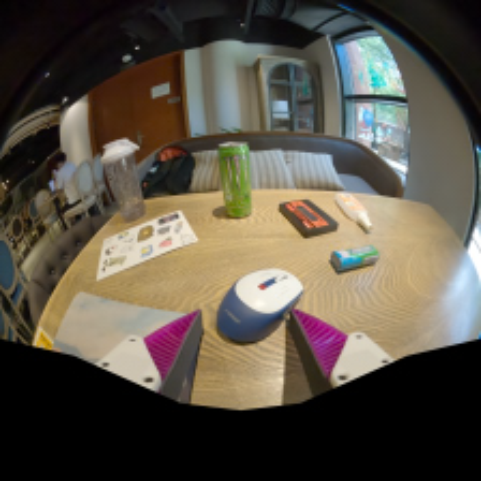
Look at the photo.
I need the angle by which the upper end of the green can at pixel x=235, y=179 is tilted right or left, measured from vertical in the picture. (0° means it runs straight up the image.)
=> 6° left.
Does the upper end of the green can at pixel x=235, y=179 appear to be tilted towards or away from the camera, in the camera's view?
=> Towards the camera.
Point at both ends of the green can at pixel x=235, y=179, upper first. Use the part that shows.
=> x=232, y=143 and x=239, y=216
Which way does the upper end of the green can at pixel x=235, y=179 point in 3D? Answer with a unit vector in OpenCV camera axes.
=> [-0.09, -0.80, -0.59]
